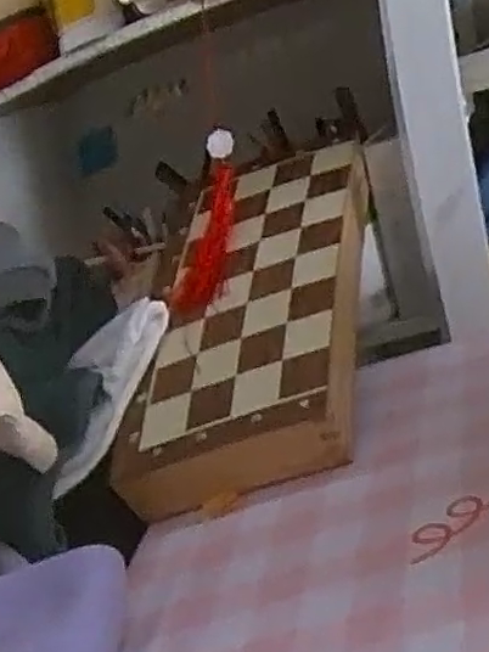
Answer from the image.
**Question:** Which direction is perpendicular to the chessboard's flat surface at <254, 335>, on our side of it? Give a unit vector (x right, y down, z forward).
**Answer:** x=-0.42, y=-0.68, z=-0.60

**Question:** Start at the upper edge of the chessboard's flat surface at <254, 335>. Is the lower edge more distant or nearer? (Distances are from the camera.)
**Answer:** nearer

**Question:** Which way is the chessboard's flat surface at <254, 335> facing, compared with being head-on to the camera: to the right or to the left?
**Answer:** to the left

